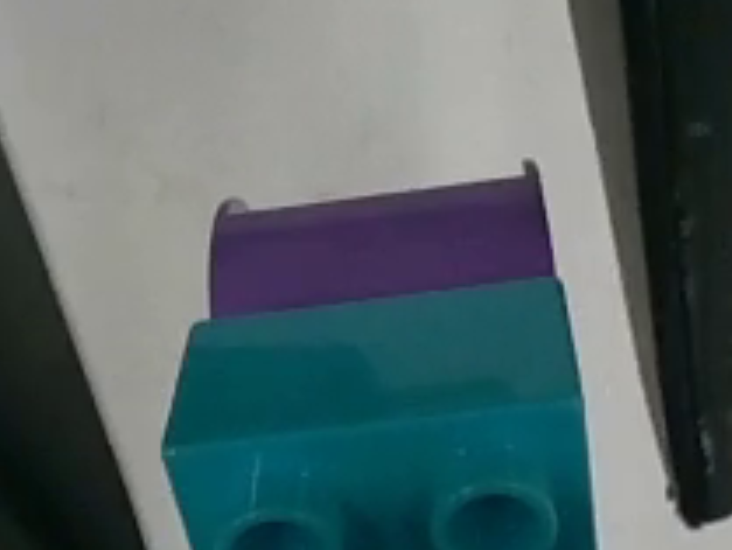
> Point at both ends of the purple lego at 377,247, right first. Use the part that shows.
549,226 and 203,268
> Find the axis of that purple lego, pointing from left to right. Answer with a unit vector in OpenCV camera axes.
x=0.99, y=-0.13, z=-0.03
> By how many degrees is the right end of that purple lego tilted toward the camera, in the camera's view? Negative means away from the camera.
1
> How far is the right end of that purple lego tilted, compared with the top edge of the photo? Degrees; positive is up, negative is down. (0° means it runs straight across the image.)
7
